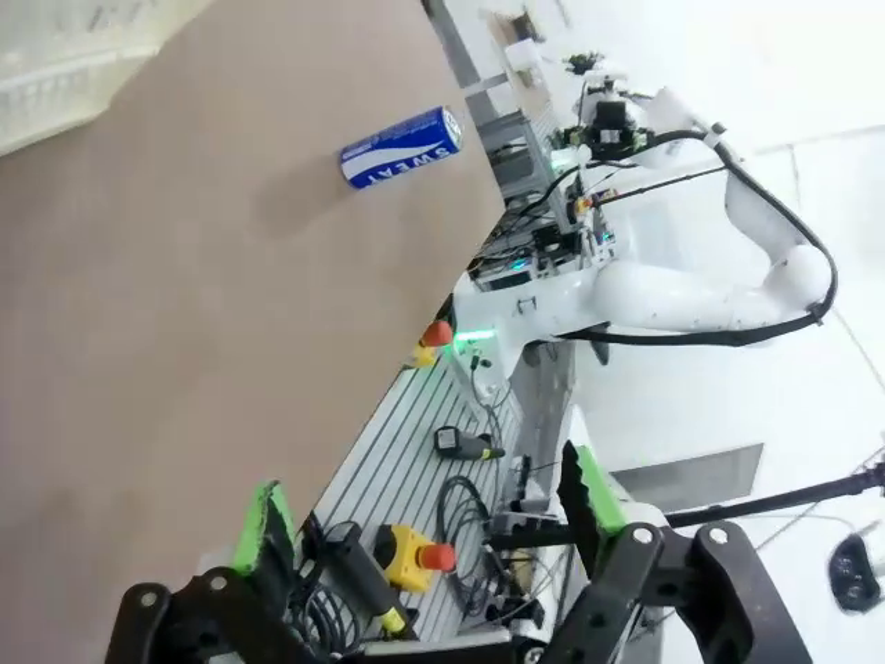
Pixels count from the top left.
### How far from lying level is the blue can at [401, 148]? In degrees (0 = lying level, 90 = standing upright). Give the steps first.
Ends: right [459, 126]; left [343, 173]
Axis, left to right (right, down, forward): [0.90, -0.21, -0.39]
Up: [0.88, -0.17, -0.44]
Result: 86°

